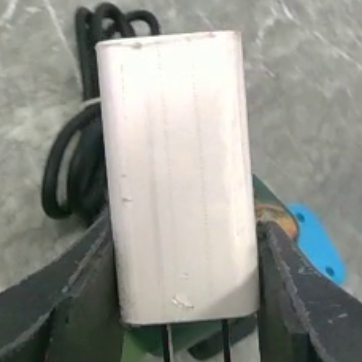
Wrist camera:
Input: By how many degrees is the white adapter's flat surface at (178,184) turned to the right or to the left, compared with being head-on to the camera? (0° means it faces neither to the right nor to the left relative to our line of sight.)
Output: 4 degrees to the left.
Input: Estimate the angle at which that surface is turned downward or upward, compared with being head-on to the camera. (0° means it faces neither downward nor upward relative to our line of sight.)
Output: 5 degrees downward.
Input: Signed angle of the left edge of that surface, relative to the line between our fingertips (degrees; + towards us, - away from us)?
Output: 0
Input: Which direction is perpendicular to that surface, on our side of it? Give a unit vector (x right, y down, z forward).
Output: x=-0.06, y=0.07, z=-1.00
